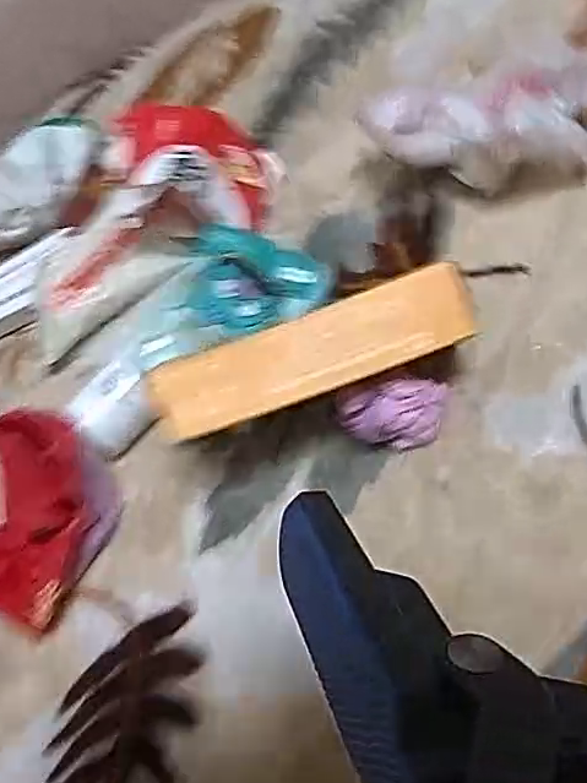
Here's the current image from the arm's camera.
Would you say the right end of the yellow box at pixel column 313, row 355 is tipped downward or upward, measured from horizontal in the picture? Up
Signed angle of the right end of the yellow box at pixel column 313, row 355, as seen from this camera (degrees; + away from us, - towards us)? 0
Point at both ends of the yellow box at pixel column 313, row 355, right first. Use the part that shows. column 470, row 294 and column 155, row 412
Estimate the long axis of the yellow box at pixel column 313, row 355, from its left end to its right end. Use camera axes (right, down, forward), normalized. x=0.94, y=-0.33, z=-0.05
